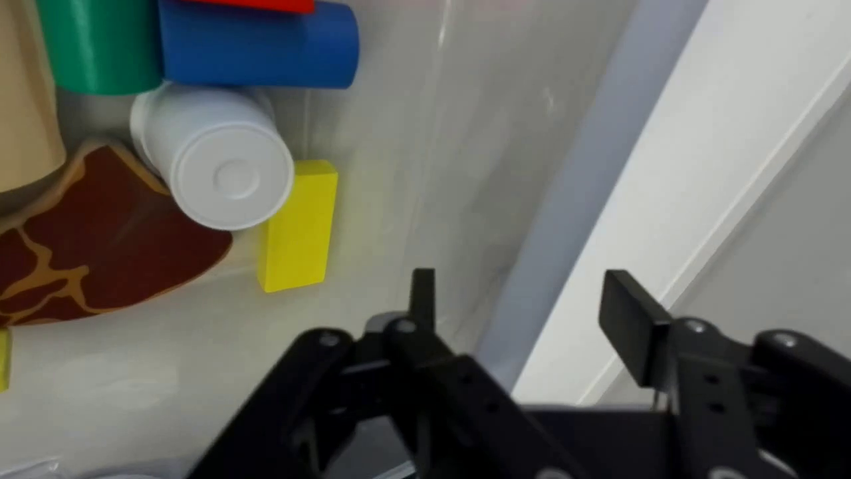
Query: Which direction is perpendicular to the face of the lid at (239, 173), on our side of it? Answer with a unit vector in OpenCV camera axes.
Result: (0.62, 0.36, -0.70)
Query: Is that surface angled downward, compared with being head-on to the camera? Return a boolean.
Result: true
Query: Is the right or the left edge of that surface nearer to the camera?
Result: left
